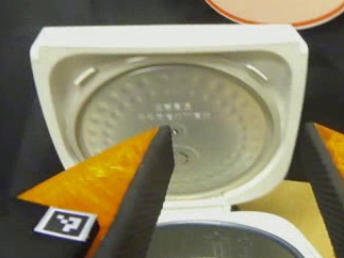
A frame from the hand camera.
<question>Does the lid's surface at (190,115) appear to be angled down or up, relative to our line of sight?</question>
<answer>Down</answer>
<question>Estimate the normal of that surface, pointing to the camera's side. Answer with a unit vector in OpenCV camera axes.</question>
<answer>(0.06, 0.64, -0.77)</answer>
